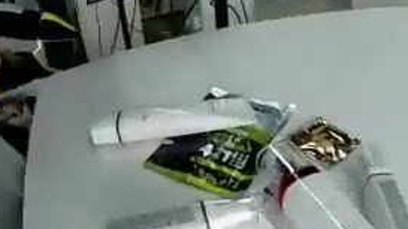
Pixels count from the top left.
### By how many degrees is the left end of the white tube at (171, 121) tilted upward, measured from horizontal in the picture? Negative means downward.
-8

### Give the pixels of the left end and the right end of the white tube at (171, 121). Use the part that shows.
(90, 134) and (254, 110)

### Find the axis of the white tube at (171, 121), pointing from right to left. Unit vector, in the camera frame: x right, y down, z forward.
(-0.99, 0.13, -0.11)

